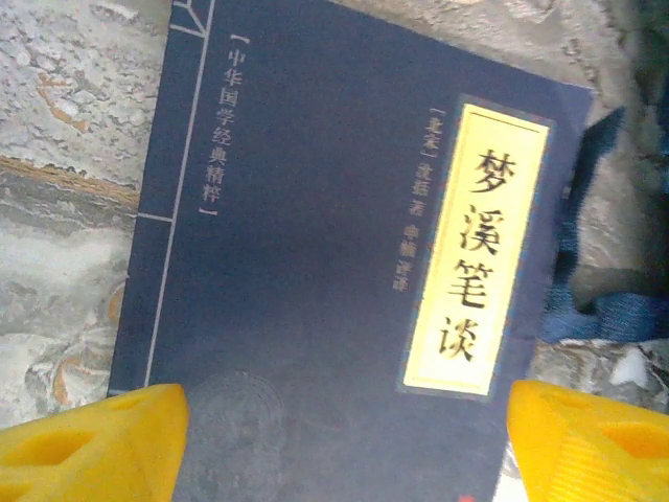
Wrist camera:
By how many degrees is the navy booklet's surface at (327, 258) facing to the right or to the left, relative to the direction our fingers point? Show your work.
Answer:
Normal (right, down, forward): [0.22, 0.11, -0.97]
Fingers: [0.02, -0.43, 0.90]
Result: 15° to the right
